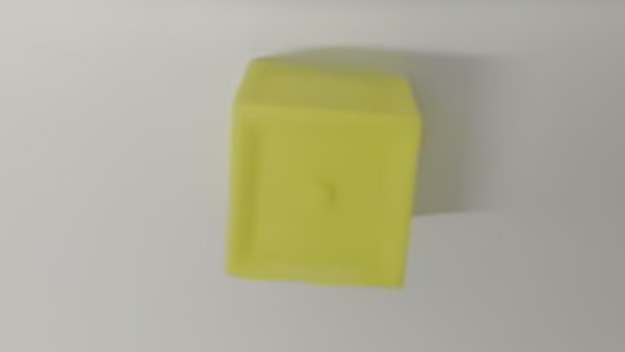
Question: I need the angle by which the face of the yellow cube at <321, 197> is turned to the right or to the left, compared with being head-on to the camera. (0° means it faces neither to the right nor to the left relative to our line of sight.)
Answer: 0°

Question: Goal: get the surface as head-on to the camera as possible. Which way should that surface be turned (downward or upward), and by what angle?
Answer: Turn it 20° upward

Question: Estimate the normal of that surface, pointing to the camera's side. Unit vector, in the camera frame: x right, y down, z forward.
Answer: [-0.01, 0.32, -0.95]

